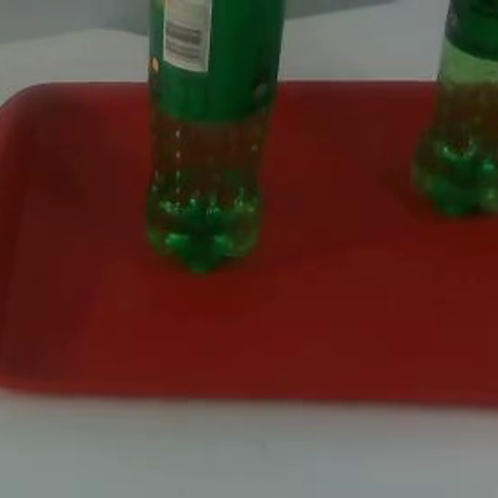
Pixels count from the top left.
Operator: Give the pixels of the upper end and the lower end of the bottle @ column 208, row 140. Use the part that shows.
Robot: column 218, row 0 and column 199, row 271
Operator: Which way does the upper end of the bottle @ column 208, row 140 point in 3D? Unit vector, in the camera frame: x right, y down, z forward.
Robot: x=0.07, y=-0.71, z=-0.70
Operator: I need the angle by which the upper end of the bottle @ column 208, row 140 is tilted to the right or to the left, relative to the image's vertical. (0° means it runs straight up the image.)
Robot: 4 deg right.
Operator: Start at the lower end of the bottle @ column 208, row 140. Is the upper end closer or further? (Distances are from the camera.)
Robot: Closer.
